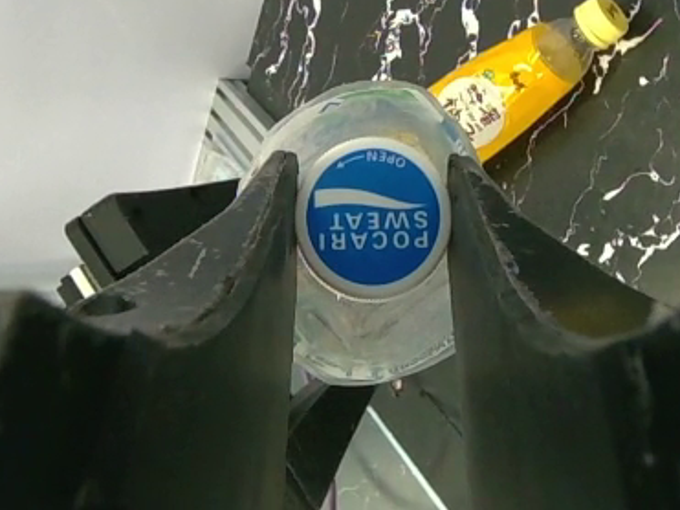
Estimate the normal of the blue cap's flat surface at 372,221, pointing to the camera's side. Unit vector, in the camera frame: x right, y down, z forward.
(-0.03, 0.18, -0.98)

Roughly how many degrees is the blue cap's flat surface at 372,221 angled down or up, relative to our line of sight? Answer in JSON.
{"direction": "down", "degrees": 8}

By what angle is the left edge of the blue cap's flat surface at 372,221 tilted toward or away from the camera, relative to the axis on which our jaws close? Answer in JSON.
{"direction": "toward", "degrees": 2}

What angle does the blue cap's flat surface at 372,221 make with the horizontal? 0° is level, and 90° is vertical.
53 degrees.

